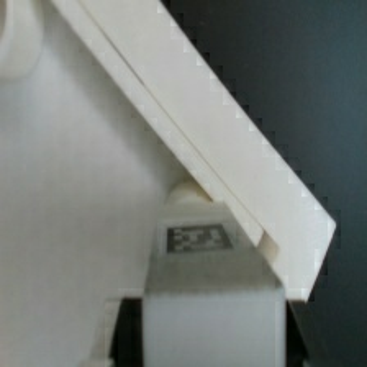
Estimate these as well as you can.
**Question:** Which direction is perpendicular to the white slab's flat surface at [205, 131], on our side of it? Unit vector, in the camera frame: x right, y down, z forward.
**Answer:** [-0.04, 0.19, -0.98]

